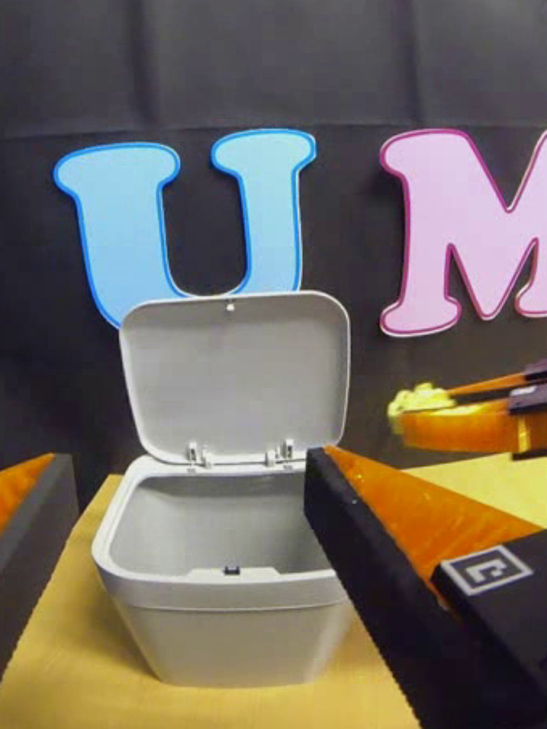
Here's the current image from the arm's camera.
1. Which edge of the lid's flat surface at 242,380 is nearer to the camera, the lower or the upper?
Upper
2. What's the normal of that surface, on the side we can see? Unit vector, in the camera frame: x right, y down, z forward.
[0.04, 0.52, -0.85]
